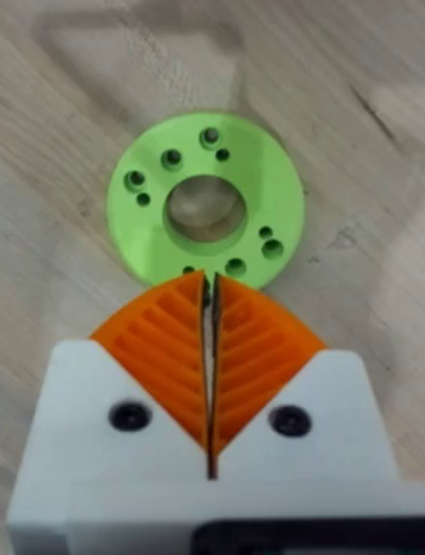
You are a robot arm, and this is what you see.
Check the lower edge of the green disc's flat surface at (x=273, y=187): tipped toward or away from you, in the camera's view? Away from me.
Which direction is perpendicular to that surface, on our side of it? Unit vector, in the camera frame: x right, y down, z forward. (-0.02, 0.41, -0.91)
